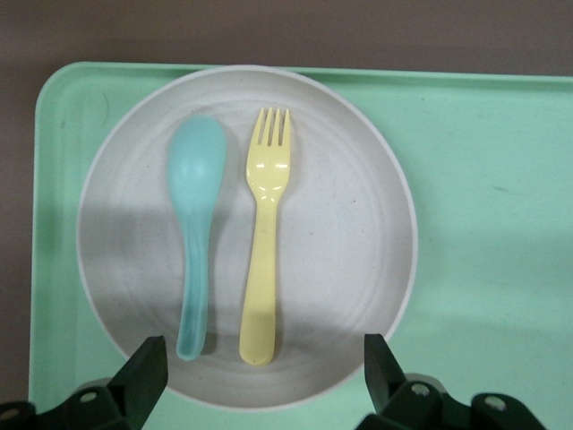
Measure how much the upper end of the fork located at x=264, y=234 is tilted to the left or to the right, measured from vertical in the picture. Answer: Right by 3 deg.
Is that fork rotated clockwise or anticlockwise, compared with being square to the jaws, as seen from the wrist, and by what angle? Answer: Clockwise by 4 deg.
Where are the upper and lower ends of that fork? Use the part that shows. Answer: x=270, y=108 and x=258, y=365
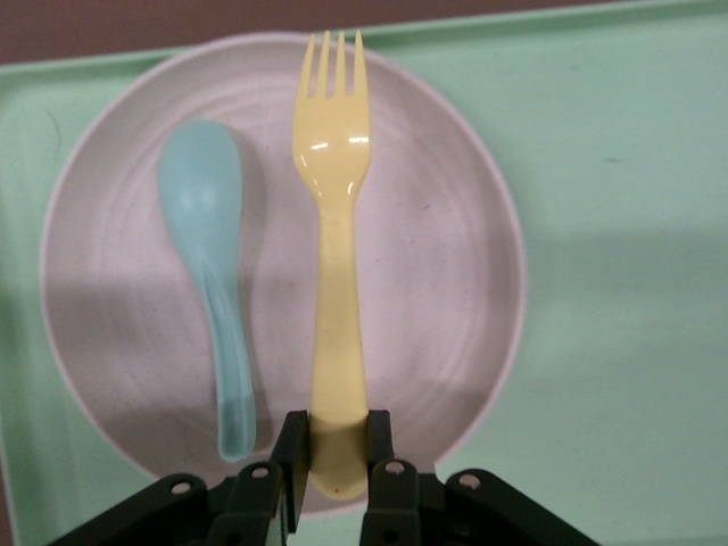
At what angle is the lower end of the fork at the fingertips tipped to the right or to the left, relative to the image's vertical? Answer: Right by 1 deg.
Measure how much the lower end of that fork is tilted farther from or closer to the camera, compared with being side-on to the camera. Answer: Closer by 5 deg.
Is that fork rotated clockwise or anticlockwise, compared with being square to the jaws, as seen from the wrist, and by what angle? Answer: Anticlockwise by 1 deg.
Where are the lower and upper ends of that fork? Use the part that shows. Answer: x=341, y=500 and x=330, y=30
